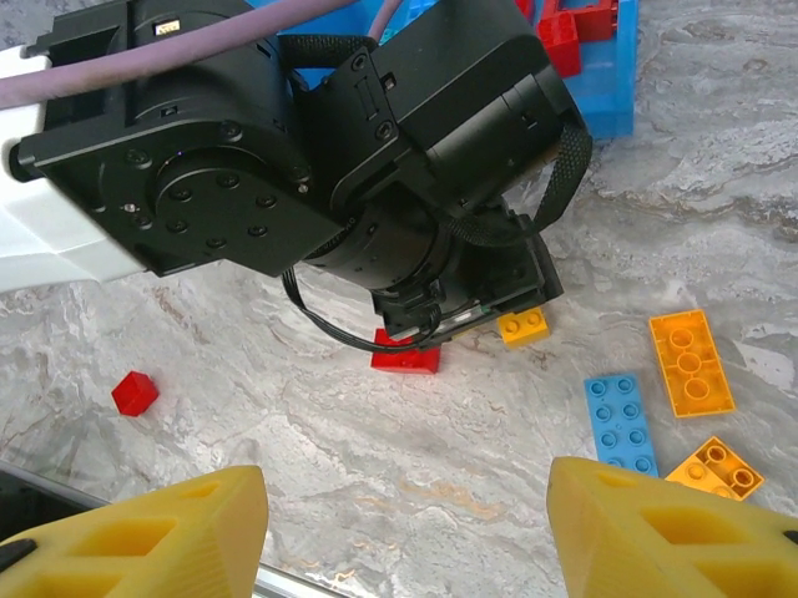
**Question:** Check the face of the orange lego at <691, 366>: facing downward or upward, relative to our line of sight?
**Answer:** Up

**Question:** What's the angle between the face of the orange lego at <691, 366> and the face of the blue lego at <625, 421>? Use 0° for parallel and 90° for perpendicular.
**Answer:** 3°

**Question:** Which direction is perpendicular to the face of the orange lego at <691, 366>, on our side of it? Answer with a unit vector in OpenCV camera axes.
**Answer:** [-0.45, -0.37, -0.81]

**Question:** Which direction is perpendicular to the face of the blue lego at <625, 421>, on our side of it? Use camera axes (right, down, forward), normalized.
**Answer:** [-0.45, -0.33, -0.83]

